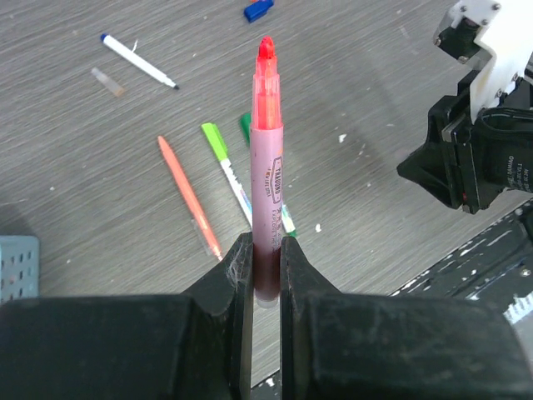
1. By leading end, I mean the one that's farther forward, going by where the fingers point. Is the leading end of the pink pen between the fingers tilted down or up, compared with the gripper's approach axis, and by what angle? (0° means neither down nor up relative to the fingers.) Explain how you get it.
Ends: upper (x=266, y=37); lower (x=266, y=307)
Axis, lower to upper (right, down, forward): [0.00, -0.88, -0.48]
Fingers: [0.00, -0.77, 0.64]
Result: Up by 68 degrees.
